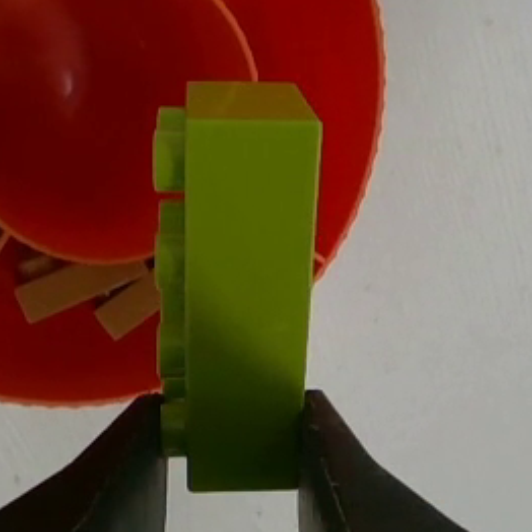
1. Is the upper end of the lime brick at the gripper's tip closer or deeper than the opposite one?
closer
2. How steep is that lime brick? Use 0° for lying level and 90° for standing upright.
6°
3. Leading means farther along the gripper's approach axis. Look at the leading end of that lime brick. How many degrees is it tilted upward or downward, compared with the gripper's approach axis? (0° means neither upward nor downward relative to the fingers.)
upward by 65°
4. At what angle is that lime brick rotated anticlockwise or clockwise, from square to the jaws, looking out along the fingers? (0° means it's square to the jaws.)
clockwise by 4°
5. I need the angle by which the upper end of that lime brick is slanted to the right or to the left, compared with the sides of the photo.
to the right by 2°
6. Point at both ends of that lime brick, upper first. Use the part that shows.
(253,83) and (238,491)
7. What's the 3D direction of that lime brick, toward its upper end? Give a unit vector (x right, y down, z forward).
x=0.04, y=-0.93, z=-0.37
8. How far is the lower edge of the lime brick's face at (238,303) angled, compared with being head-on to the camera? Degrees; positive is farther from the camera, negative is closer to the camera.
25
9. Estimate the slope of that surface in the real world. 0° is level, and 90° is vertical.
16°
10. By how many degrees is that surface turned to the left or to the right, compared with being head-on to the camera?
to the right by 6°
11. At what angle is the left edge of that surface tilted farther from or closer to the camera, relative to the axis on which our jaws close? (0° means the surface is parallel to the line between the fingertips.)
closer to the camera by 7°
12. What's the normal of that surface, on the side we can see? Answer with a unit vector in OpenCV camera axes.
x=0.12, y=0.38, z=-0.92
